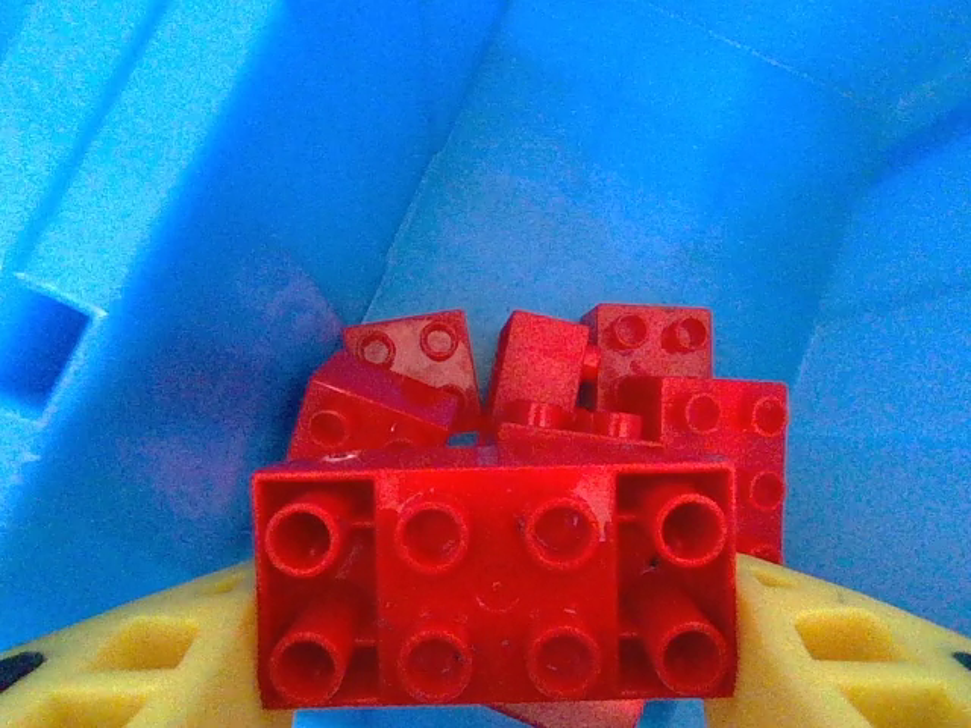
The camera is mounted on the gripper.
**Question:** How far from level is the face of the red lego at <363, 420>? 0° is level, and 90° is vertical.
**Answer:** 3 degrees

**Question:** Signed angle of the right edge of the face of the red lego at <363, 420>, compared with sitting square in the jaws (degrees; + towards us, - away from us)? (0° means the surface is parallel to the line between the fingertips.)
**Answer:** -6

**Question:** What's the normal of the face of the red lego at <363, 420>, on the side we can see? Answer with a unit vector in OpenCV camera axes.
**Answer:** [0.09, -0.04, -0.99]

